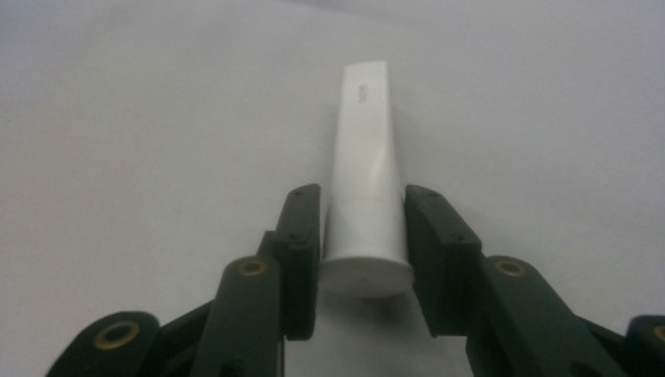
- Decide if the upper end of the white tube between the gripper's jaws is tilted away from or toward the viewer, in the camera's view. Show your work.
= Ends: upper (367, 62); lower (364, 296)
Axis, lower to upper (right, down, forward): x=0.07, y=-0.81, z=0.58
Result: Away from the viewer
